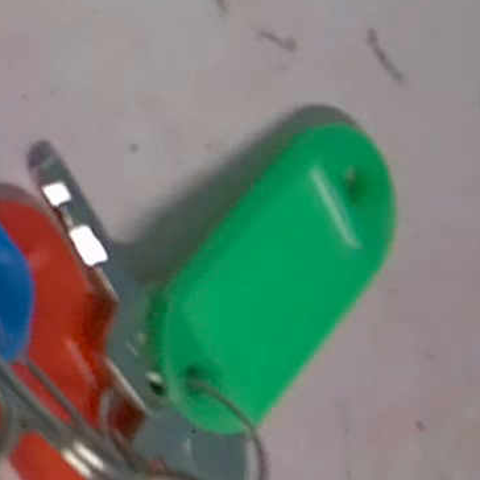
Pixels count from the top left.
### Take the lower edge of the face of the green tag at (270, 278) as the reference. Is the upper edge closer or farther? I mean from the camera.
Closer

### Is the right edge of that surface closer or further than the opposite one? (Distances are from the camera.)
Further

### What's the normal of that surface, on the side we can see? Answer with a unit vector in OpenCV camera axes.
(0.79, 0.16, -0.59)

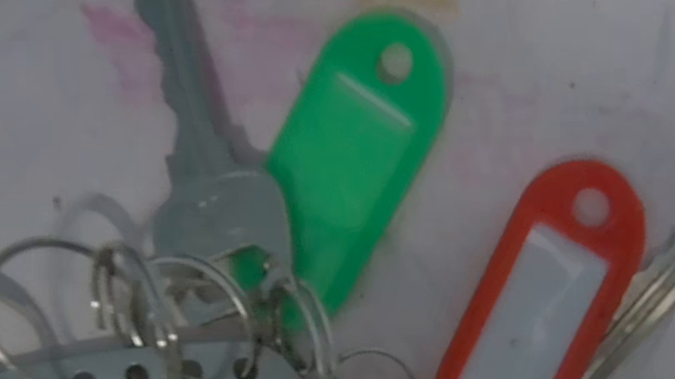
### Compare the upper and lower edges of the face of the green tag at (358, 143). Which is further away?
The upper edge

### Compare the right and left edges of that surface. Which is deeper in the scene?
The left edge

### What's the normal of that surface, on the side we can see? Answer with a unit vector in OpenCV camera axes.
(-0.22, -0.27, -0.94)

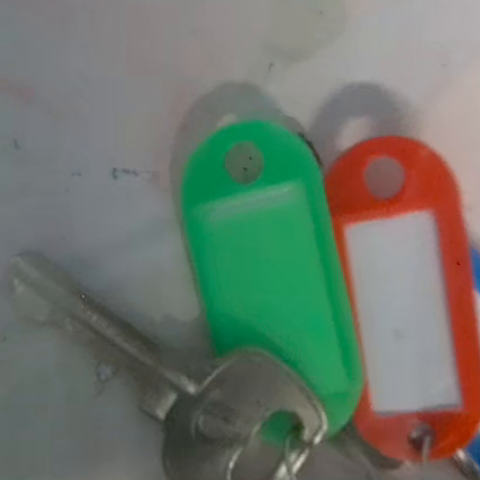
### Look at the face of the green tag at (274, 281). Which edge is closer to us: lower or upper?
The upper edge

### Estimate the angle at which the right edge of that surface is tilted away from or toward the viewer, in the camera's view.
Away from the viewer by 4 degrees

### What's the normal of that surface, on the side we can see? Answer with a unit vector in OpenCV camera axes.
(0.02, 0.12, -0.99)

